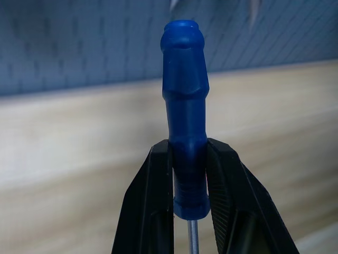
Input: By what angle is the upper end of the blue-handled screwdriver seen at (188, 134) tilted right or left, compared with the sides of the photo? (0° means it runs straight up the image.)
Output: Left by 3°
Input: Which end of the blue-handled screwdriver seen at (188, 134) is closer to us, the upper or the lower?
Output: Upper
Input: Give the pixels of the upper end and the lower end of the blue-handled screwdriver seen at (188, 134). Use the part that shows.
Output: (182, 20) and (194, 253)
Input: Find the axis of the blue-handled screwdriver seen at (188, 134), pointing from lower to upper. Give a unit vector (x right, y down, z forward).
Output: x=-0.07, y=-0.98, z=-0.18
